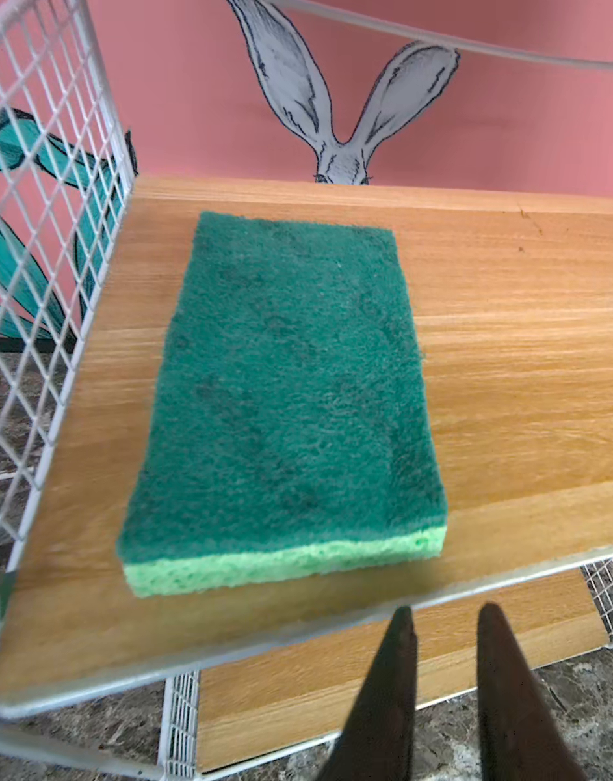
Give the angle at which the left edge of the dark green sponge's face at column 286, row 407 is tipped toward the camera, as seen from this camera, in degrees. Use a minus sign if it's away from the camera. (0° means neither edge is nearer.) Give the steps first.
Normal (right, down, forward): (-0.02, -0.62, -0.79)
Result: -4
